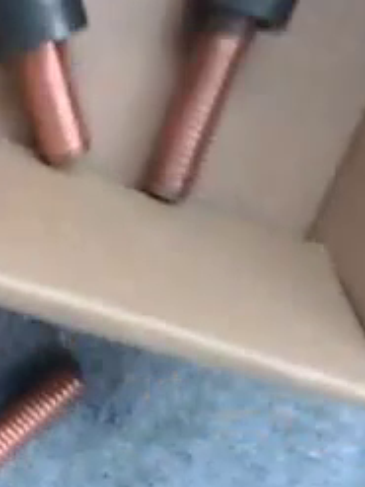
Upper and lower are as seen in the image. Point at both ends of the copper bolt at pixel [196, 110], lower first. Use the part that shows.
[163, 200] and [231, 12]
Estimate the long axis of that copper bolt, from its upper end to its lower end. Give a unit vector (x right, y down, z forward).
(-0.32, 0.94, 0.12)
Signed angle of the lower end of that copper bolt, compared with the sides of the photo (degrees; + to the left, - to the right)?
20
